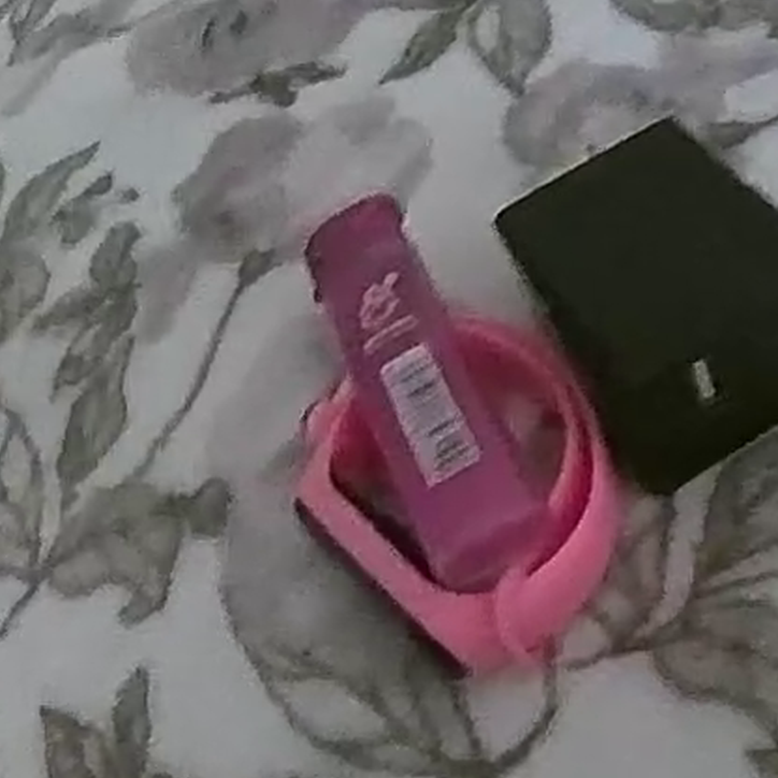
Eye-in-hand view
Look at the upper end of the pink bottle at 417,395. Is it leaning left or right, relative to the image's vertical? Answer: left
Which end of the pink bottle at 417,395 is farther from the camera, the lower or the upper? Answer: upper
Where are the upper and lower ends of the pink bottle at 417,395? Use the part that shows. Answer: 345,206 and 496,582
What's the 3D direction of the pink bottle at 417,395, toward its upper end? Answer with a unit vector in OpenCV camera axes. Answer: (-0.28, -0.69, 0.67)
